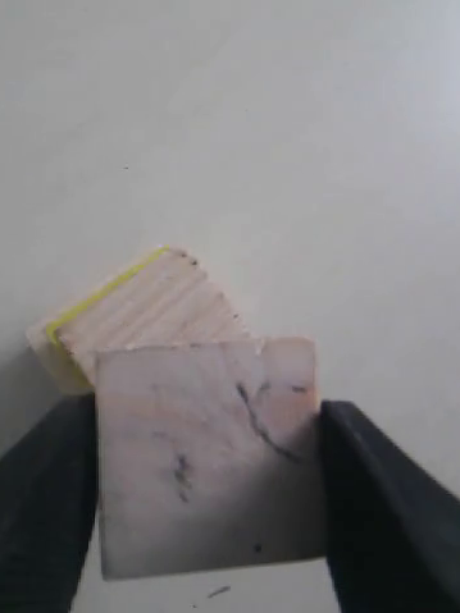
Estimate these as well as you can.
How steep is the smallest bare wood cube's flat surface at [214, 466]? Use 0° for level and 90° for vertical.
6°

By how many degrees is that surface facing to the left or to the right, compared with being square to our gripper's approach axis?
8° to the right

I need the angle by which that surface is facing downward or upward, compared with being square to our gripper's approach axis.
27° upward

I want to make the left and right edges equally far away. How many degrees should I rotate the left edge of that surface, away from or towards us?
turn it 8° away from us

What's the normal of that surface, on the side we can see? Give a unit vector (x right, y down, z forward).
[0.16, -0.06, -0.99]

